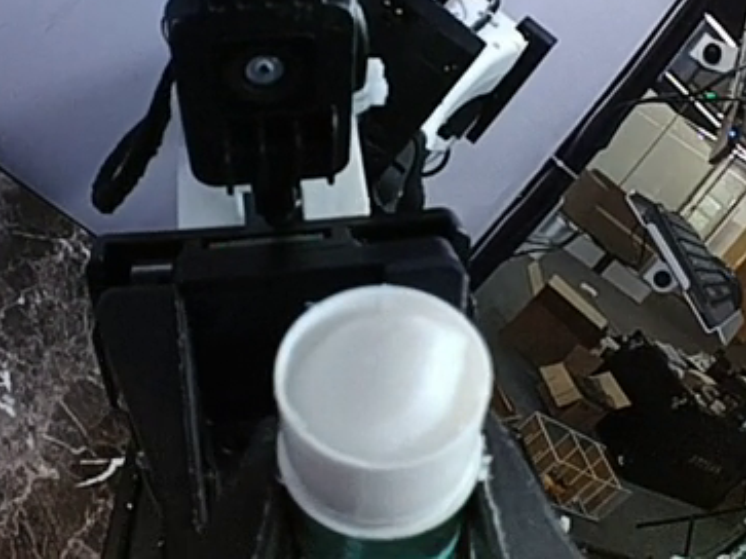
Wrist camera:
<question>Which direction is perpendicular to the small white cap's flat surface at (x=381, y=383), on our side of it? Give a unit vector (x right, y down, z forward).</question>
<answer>(0.01, -0.37, -0.93)</answer>
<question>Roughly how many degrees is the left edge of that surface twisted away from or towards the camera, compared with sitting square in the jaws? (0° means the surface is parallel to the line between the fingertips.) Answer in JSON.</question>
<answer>{"direction": "towards", "degrees": 1}</answer>
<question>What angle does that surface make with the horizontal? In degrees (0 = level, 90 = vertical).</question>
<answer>54 degrees</answer>
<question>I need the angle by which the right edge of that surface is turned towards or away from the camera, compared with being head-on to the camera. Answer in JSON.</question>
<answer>{"direction": "away", "degrees": 1}</answer>
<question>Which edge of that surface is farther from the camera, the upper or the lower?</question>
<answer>Upper</answer>
